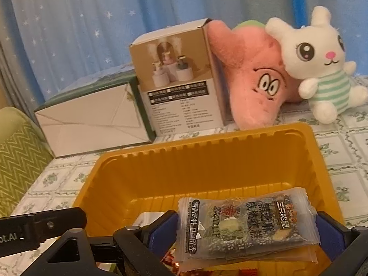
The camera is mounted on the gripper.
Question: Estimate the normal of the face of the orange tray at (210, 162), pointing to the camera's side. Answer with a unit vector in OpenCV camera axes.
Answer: (-0.26, 0.38, -0.89)

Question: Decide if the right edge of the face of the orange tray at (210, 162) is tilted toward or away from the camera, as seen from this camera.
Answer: toward

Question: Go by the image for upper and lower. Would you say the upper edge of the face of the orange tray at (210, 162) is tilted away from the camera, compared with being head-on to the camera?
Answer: nope

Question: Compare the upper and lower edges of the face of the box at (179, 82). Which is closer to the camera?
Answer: upper

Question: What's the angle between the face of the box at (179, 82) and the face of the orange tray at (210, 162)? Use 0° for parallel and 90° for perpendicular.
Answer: 9 degrees

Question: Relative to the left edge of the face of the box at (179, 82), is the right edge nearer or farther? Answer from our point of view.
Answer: nearer

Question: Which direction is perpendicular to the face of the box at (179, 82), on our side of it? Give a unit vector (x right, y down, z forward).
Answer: (-0.21, 0.51, -0.83)

